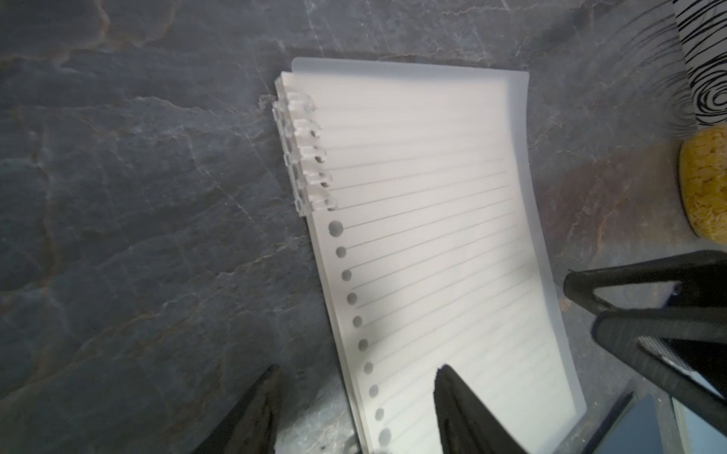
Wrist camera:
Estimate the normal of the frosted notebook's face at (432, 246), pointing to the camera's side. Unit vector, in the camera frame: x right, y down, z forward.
[0.44, -0.10, -0.89]
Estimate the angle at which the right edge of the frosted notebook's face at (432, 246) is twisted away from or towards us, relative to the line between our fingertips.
26 degrees away
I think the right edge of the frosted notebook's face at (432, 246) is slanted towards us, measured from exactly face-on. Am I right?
no
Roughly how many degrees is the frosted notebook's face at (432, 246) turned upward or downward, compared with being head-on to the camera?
3 degrees up
